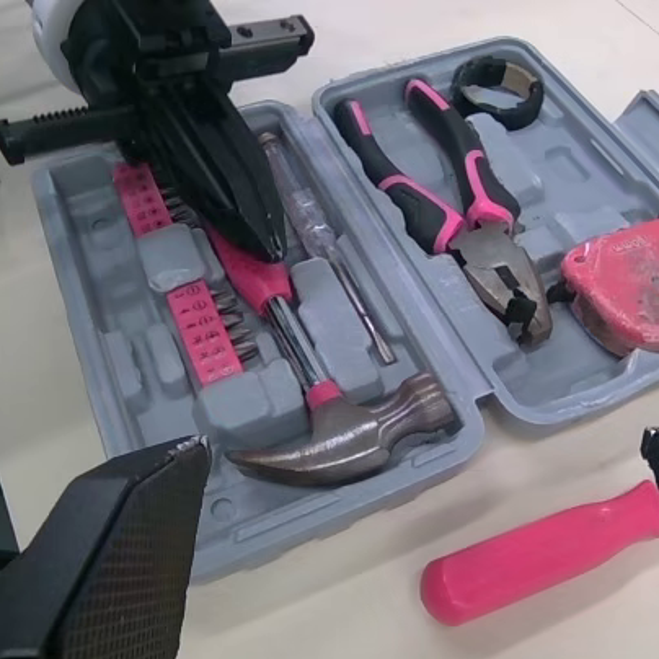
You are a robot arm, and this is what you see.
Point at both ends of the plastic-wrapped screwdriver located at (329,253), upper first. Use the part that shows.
(260,135) and (392,363)

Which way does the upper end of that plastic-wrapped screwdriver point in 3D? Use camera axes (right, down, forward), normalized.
x=-0.40, y=-0.75, z=0.52

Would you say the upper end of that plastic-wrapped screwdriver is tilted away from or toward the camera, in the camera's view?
away

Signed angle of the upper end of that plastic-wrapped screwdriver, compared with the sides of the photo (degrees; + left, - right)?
30

